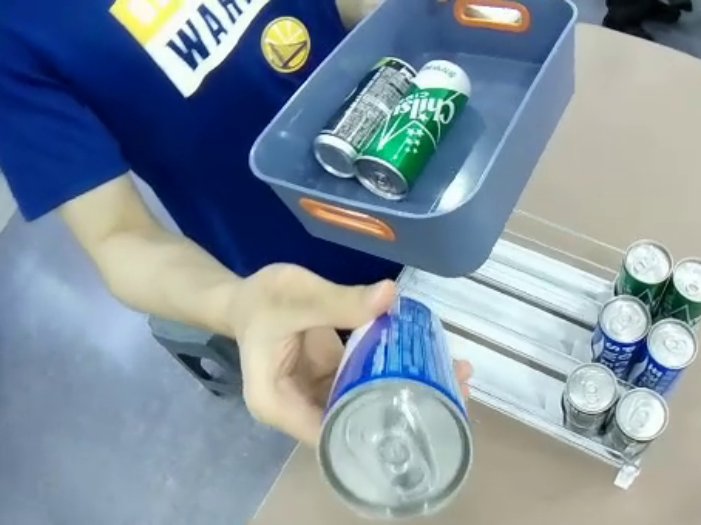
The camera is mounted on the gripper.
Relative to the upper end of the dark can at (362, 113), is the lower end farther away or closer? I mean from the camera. Closer
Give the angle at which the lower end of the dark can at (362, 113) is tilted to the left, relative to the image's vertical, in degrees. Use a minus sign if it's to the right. 38
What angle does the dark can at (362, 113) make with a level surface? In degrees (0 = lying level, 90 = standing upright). 0 degrees
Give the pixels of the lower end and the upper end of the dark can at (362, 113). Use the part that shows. (321, 167) and (403, 60)
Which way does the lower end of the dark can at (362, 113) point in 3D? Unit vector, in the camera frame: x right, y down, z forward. (-0.51, 0.81, -0.30)
